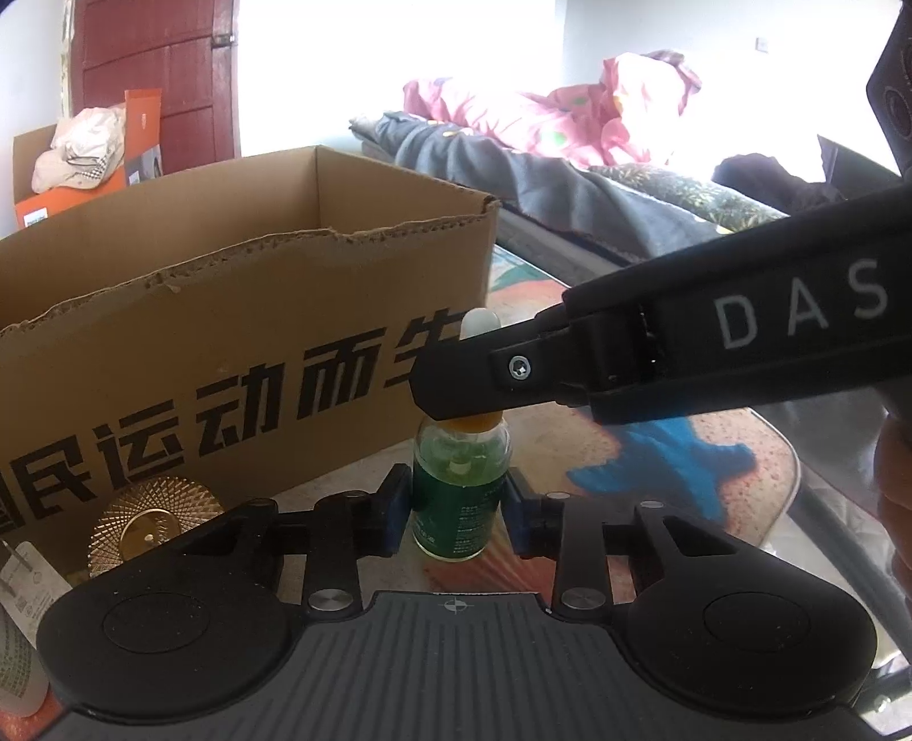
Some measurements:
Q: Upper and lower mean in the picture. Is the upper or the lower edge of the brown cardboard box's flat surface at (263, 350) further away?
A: The lower edge
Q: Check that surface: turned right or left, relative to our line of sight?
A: Right
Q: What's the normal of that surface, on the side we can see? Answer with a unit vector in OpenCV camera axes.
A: (0.59, 0.54, -0.60)
